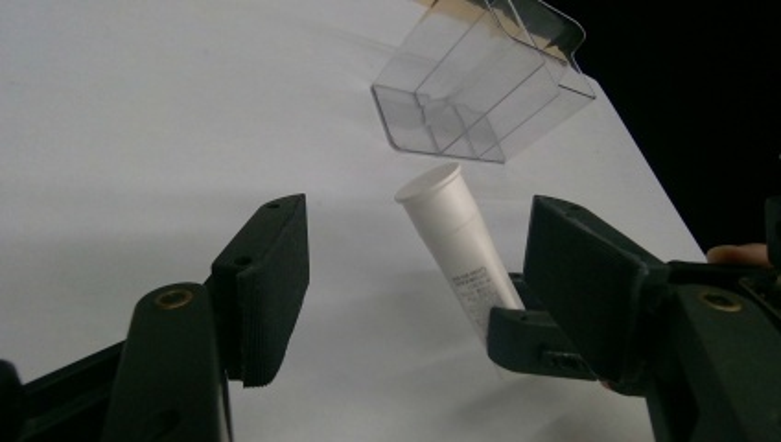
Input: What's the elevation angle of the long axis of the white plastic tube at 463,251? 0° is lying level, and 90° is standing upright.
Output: 16°
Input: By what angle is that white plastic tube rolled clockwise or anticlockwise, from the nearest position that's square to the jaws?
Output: Anticlockwise by 28°
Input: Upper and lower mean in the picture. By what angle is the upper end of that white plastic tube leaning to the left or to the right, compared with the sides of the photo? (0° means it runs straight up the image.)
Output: Left by 27°
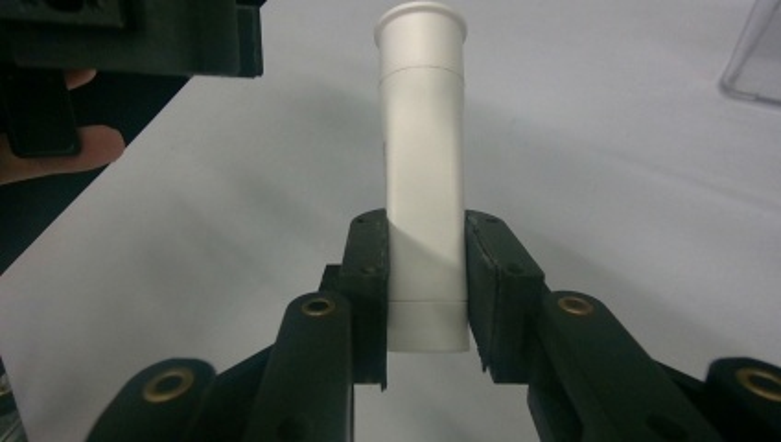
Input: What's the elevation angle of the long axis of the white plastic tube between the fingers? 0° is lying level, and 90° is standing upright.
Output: 22°
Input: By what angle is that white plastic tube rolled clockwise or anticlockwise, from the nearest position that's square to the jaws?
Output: Anticlockwise by 1°
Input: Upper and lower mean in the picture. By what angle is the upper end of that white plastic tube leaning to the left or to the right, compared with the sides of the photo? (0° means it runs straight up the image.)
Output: Left by 1°
